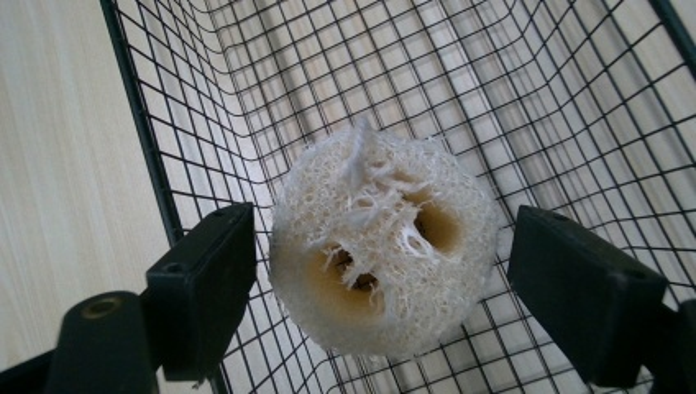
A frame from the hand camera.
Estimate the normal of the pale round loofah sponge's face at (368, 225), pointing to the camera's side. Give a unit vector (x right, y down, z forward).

(-0.04, 0.14, -0.99)

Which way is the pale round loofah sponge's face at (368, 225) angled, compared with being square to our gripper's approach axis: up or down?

up

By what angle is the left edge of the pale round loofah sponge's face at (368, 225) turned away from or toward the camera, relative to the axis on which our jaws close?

3 degrees away

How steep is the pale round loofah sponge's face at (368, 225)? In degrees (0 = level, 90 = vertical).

15 degrees

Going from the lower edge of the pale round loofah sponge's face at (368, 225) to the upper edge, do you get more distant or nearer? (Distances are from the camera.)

nearer

